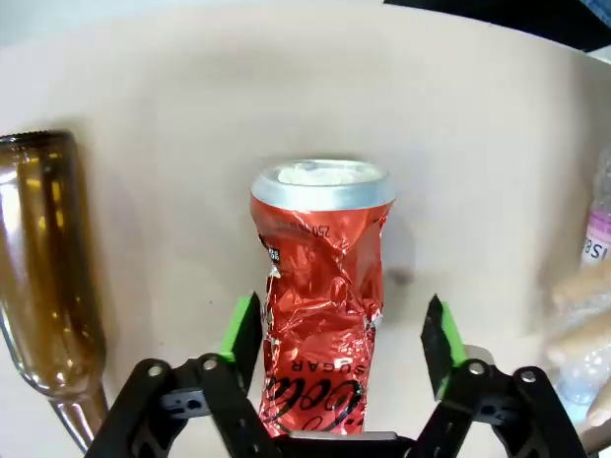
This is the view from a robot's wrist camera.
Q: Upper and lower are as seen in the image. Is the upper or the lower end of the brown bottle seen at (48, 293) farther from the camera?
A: the lower end
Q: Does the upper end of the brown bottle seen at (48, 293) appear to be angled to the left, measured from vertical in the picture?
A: yep
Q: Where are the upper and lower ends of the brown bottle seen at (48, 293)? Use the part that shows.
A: (36, 132) and (94, 447)
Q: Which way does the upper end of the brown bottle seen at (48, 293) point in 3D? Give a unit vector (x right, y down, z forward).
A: [0.07, -0.97, -0.23]
